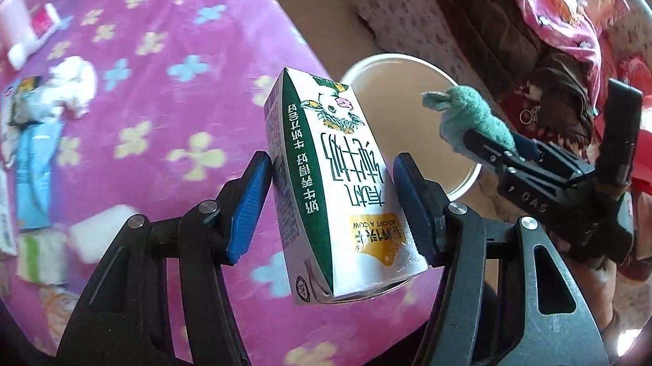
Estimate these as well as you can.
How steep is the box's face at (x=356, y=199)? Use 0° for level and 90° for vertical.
14°
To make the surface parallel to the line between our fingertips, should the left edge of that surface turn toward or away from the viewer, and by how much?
turn it away from the viewer by 25°
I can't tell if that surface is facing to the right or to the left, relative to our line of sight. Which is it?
right
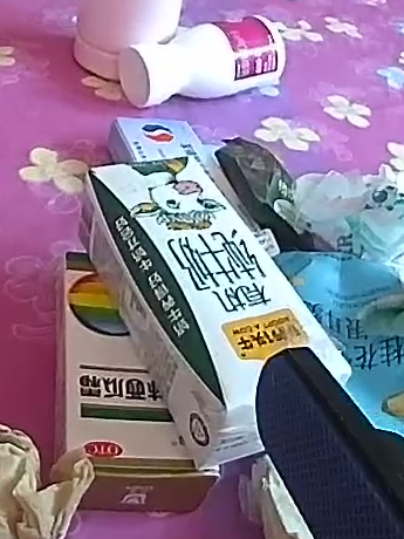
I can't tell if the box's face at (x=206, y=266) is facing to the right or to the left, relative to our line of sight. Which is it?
right
